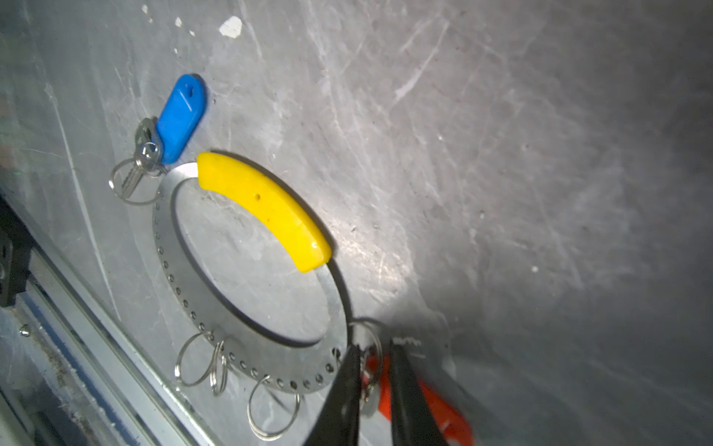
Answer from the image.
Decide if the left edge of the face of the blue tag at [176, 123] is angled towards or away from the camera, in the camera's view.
away
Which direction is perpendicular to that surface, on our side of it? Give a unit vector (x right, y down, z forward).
(-0.44, 0.16, -0.88)
